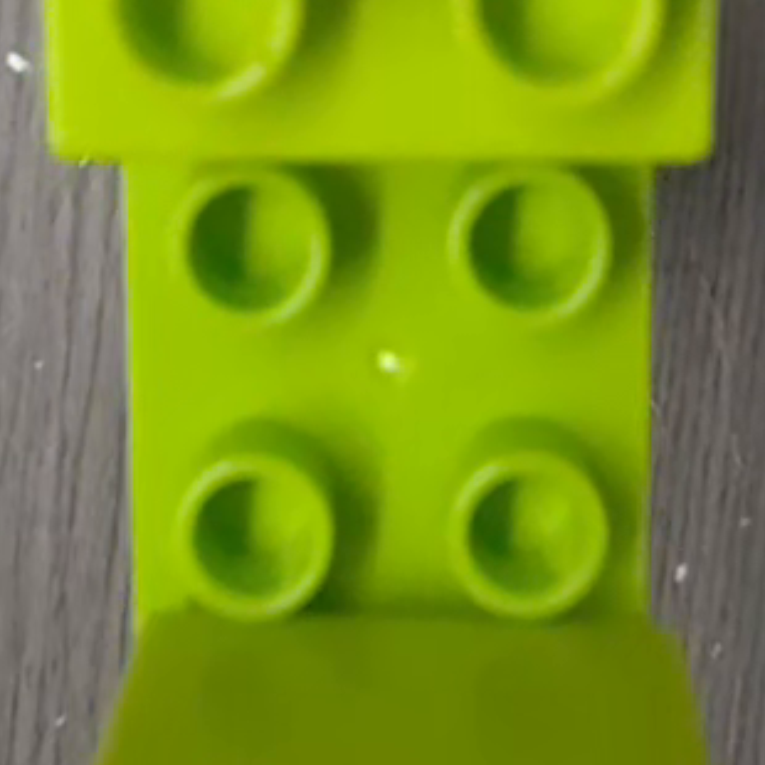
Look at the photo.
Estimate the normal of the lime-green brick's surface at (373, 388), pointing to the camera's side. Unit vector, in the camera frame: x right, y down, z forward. x=-0.03, y=0.36, z=-0.93
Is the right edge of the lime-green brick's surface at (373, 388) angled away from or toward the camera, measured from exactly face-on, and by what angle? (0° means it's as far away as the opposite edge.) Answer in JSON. {"direction": "toward", "degrees": 2}
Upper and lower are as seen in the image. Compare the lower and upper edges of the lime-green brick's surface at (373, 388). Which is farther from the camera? lower
